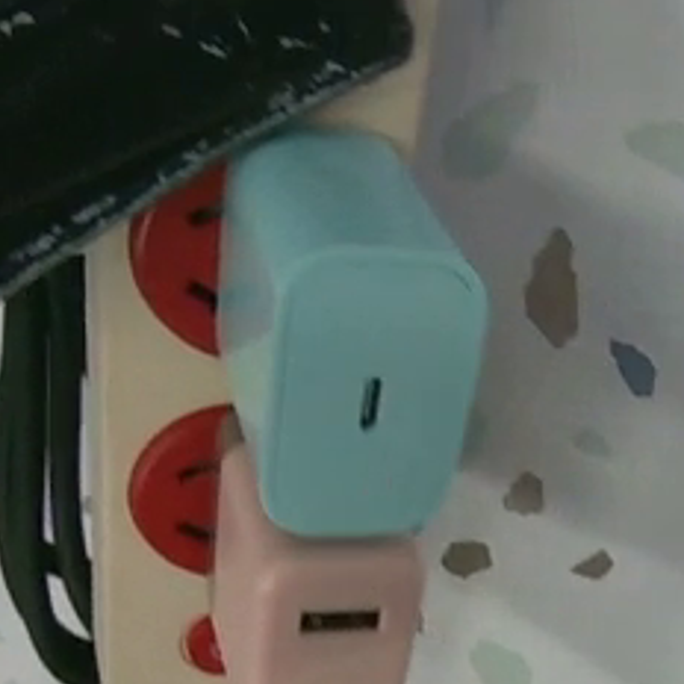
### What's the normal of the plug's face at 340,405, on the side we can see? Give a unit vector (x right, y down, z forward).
(0.18, 0.42, -0.89)

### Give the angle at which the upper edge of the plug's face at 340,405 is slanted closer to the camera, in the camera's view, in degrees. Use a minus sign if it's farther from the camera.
28

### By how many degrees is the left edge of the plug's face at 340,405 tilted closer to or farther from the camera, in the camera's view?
12° closer to the camera

